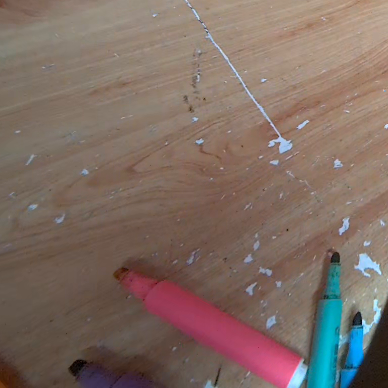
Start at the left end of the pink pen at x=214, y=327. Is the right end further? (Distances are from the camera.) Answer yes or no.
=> no
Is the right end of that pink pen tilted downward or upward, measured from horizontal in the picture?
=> down
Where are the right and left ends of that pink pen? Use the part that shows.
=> x=304, y=378 and x=115, y=271
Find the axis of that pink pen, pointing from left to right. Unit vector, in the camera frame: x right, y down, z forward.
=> [0.75, 0.51, -0.42]
